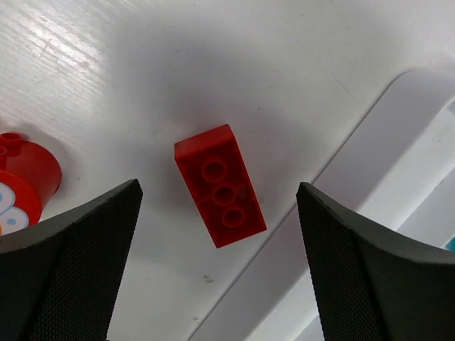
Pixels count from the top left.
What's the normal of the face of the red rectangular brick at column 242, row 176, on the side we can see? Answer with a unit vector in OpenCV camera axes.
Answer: (0.15, 0.46, -0.88)
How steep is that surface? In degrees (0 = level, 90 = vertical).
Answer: 0 degrees
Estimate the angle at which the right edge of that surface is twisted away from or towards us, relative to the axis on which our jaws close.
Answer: away by 9 degrees
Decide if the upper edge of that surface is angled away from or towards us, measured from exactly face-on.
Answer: towards
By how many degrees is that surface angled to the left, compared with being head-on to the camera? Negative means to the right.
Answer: -12
